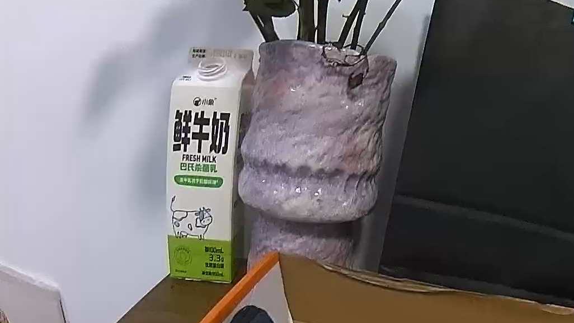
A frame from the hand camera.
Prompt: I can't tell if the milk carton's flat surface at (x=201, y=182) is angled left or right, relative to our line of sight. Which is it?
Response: left

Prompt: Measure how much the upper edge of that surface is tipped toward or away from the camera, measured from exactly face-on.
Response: 14 deg toward

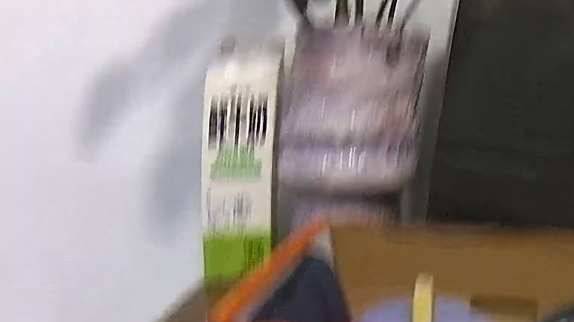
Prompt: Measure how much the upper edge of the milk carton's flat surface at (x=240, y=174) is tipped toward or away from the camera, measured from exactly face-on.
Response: 7 deg toward

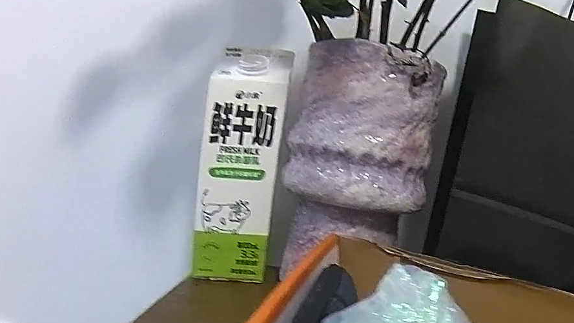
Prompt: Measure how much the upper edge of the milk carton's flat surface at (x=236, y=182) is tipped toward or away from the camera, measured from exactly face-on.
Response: 6 deg toward

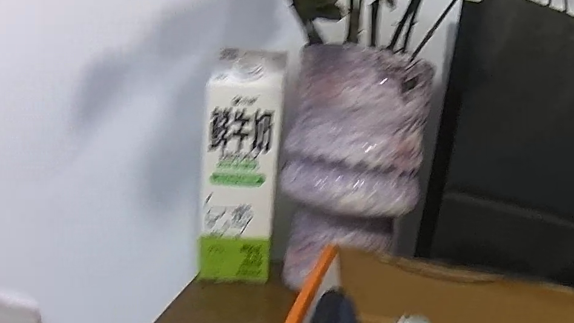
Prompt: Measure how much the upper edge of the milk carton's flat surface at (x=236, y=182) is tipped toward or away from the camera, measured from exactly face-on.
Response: 12 deg toward

